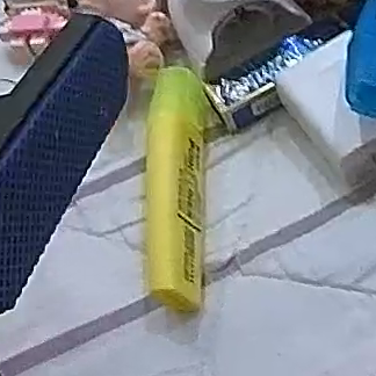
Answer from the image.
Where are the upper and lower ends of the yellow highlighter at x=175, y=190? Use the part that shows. x=180, y=67 and x=175, y=311
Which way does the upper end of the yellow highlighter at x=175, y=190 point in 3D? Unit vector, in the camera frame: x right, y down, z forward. (0.04, -0.89, 0.46)
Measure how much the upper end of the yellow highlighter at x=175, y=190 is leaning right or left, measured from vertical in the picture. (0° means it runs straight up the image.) Right by 1°.
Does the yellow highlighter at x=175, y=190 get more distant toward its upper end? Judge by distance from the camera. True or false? True.
